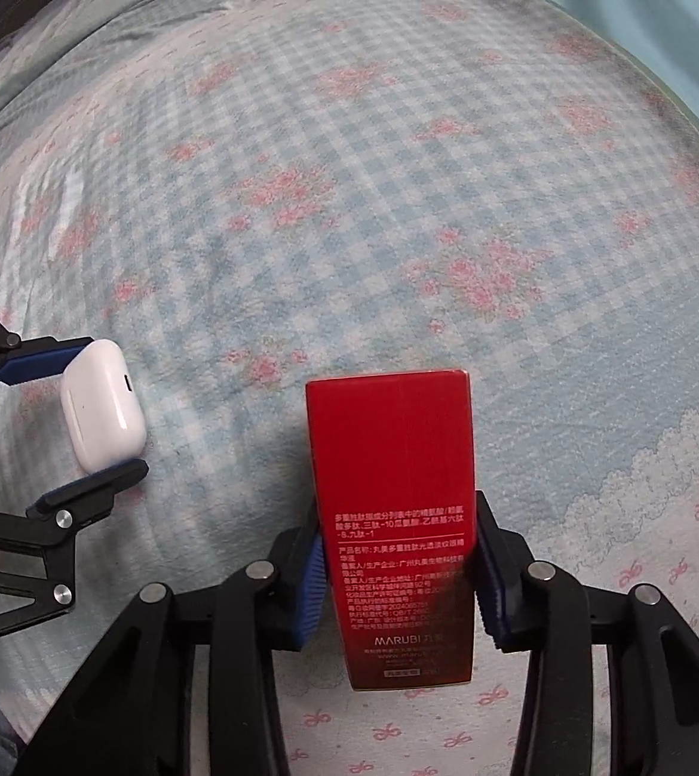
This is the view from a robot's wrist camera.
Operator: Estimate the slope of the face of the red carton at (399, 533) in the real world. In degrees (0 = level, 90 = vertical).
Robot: 7 deg
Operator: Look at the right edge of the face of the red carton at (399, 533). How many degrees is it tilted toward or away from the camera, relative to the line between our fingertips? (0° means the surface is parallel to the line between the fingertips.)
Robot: away by 1 deg
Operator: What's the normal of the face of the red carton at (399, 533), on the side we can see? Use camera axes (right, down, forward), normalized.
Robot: (-0.12, 0.01, -0.99)
